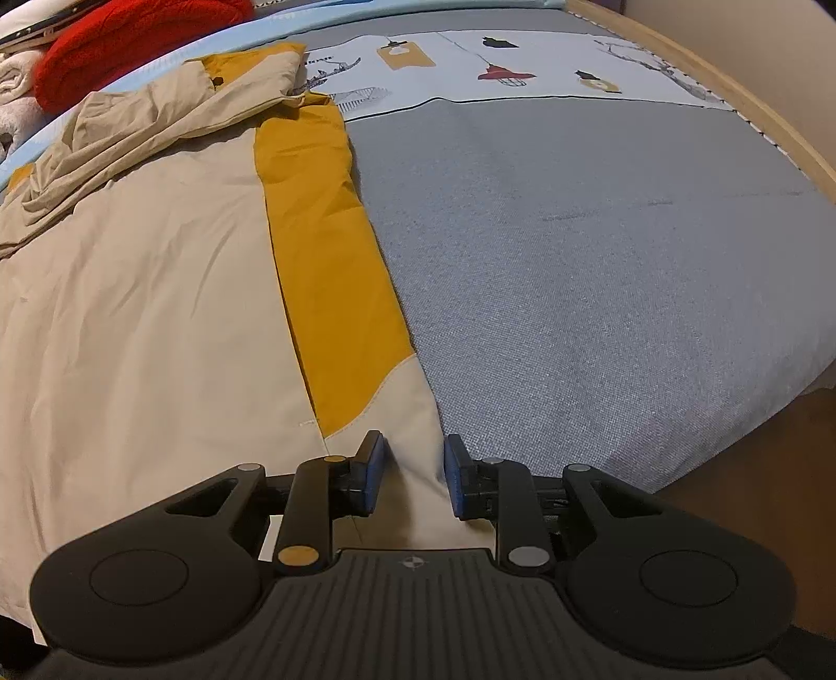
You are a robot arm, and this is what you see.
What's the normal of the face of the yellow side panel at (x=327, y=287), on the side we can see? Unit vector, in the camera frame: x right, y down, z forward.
[-0.06, -0.49, -0.87]
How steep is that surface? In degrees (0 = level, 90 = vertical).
2°
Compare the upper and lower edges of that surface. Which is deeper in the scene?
the upper edge
